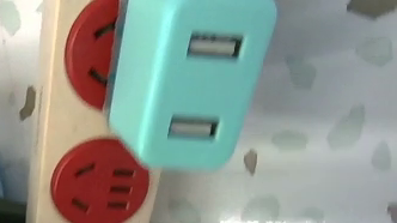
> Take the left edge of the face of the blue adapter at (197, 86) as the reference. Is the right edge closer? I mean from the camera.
no
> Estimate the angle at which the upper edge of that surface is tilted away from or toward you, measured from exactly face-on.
toward me by 16 deg
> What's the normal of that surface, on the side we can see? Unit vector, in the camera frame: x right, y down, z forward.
[0.25, 0.31, -0.92]
